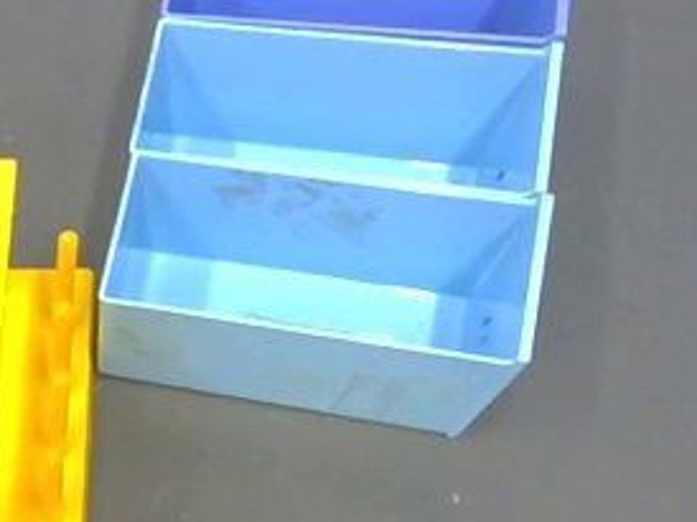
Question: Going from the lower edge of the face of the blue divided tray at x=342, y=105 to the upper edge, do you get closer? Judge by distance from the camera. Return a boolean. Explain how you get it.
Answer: Normal (right, down, forward): [-0.07, 0.80, -0.60]
Result: true

